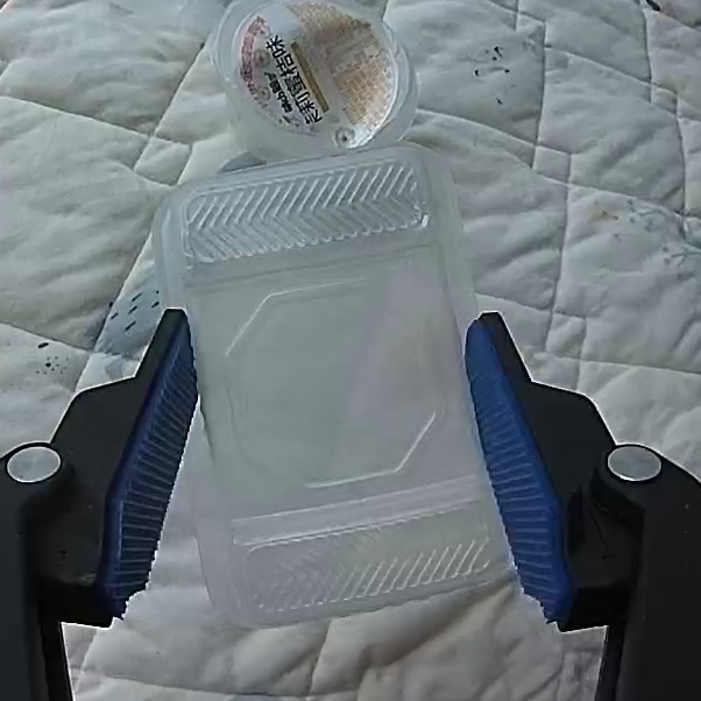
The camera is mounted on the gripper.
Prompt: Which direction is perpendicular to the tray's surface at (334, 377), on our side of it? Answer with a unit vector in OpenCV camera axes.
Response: x=0.23, y=-0.07, z=-0.97

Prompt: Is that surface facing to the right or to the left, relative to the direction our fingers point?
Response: right

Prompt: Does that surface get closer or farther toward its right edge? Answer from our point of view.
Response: farther

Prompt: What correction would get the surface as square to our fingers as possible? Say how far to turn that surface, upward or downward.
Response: turn it 36 degrees down

